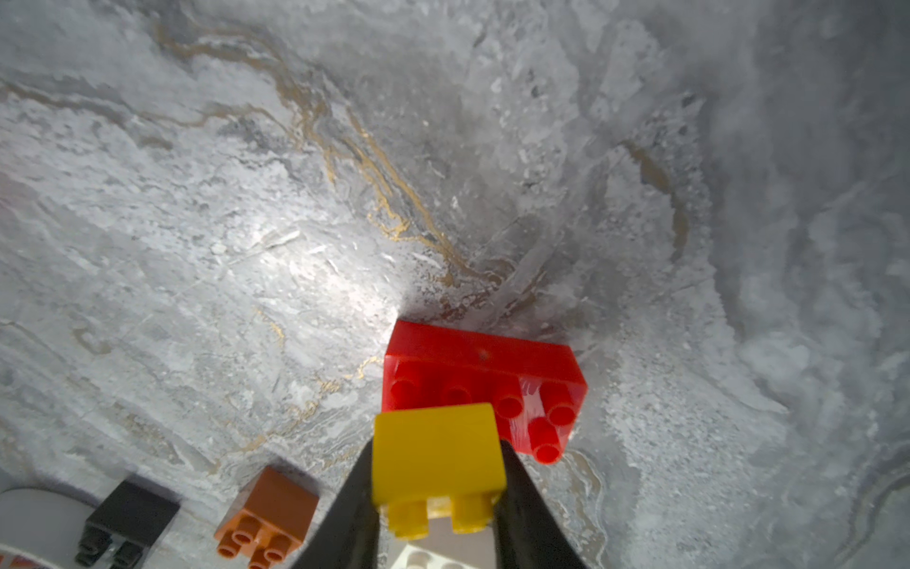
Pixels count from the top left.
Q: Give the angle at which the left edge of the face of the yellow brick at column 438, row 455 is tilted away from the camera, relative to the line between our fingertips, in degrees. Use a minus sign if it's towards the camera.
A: -6
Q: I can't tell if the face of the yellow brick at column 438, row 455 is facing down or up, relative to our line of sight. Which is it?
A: Up
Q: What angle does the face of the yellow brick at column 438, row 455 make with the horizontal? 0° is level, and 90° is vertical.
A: 66 degrees
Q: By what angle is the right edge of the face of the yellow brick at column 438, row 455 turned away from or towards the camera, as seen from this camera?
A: 6 degrees away from the camera
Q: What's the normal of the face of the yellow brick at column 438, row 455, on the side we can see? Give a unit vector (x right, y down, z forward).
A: x=0.14, y=-0.62, z=-0.77
